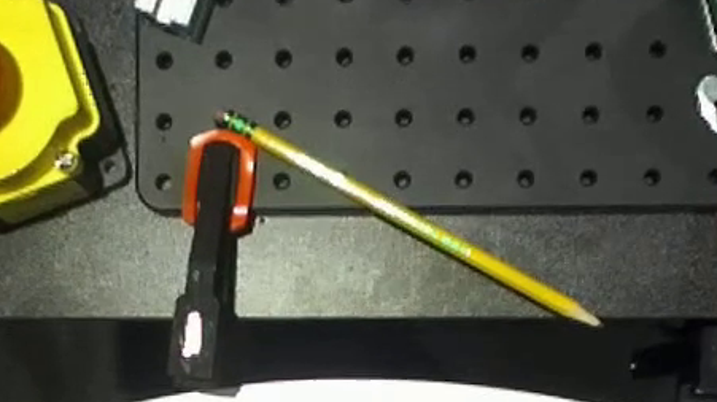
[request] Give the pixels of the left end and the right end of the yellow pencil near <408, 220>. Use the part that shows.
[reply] <219, 114> and <598, 327>
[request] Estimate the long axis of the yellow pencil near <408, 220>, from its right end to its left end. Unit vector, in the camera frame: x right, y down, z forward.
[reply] (-0.87, -0.48, 0.10)
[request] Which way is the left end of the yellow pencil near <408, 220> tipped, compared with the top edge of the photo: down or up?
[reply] up
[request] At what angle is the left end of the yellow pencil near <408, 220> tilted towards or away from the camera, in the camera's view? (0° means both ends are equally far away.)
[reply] 3 deg away from the camera
